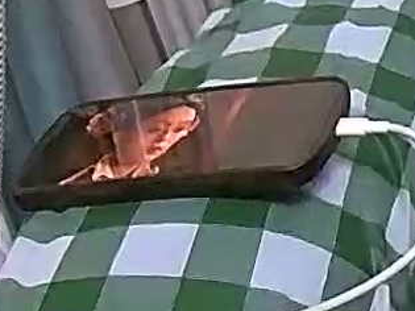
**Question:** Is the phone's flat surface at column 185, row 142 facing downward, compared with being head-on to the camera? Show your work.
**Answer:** Normal (right, down, forward): (-0.28, -0.82, -0.50)
Result: no

